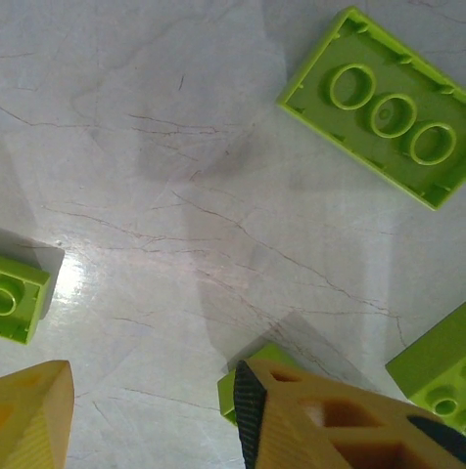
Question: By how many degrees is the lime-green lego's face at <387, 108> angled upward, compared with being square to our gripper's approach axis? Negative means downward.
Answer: 5

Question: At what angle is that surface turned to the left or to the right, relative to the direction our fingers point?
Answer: left by 6 degrees

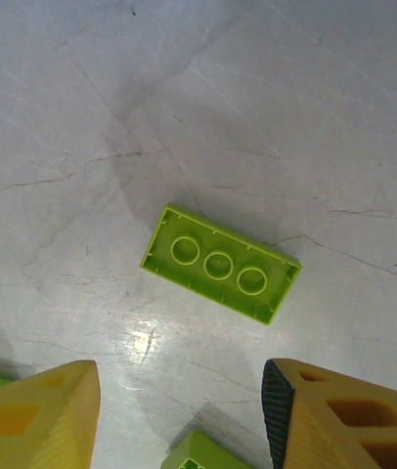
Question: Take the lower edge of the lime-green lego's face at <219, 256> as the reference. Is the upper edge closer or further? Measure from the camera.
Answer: closer

